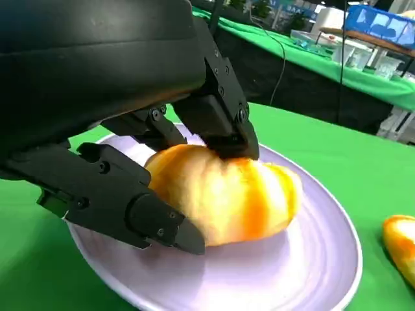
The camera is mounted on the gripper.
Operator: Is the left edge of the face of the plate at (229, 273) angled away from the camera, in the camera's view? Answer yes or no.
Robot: no
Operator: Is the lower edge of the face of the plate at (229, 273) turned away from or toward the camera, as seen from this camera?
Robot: toward
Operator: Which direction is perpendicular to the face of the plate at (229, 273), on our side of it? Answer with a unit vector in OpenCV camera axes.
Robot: (0.24, -0.83, -0.50)
